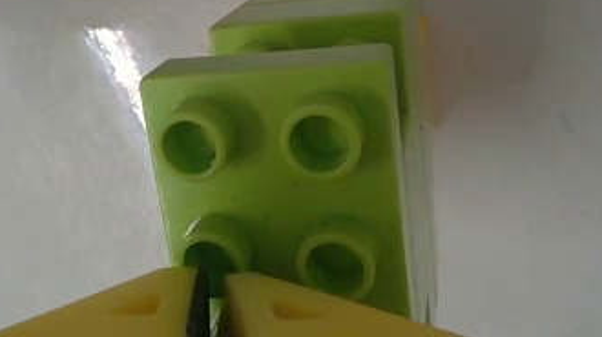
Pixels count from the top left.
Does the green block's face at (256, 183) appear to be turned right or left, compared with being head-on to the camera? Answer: Left
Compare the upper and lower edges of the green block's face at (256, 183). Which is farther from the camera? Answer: The lower edge
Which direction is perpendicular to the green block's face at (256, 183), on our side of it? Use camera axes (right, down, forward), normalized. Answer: [-0.09, 0.35, -0.93]
